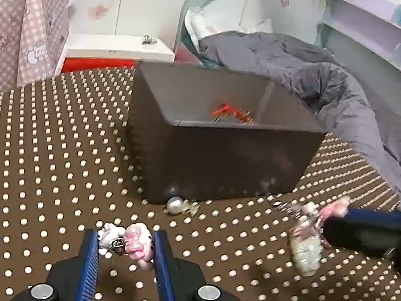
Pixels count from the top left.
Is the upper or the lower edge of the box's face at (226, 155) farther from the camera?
Lower

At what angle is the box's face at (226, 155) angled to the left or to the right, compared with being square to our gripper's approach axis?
10° right

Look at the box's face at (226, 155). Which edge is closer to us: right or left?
Left

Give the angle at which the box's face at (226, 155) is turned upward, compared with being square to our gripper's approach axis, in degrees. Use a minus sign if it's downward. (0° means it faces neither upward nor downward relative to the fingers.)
-27

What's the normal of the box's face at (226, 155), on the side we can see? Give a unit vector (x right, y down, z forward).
(0.35, 0.63, -0.70)

